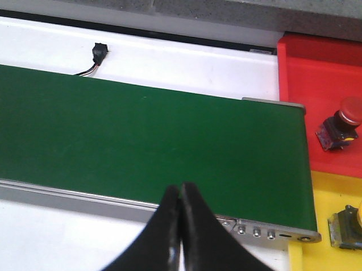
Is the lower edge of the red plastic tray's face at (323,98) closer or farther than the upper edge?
Closer
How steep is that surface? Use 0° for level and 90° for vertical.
1 degree
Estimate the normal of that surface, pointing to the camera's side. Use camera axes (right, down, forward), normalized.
[0.05, -0.53, -0.84]
